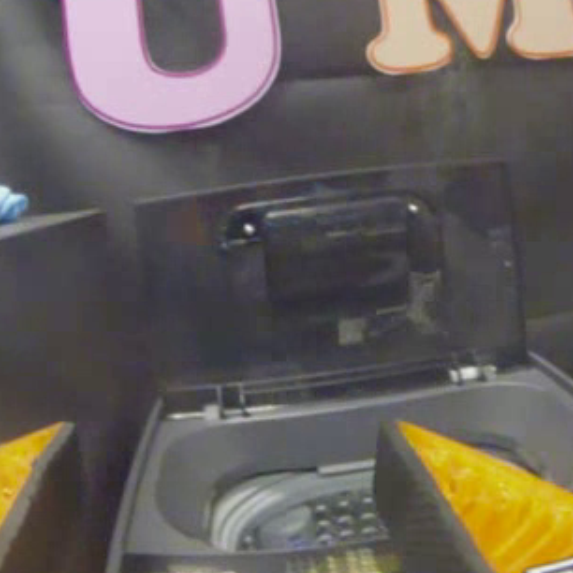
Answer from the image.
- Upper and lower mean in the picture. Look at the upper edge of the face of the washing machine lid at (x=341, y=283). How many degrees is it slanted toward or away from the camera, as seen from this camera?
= toward the camera by 14°
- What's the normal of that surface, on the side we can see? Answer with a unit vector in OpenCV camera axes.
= [0.02, 0.25, -0.97]
